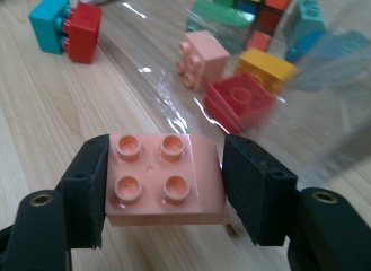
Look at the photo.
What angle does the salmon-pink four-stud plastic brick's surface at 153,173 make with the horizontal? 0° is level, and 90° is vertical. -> 2°
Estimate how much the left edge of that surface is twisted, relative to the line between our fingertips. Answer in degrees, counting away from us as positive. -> 0
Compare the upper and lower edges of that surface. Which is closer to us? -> The lower edge
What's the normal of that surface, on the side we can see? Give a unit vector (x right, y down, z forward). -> (0.13, -0.57, -0.81)
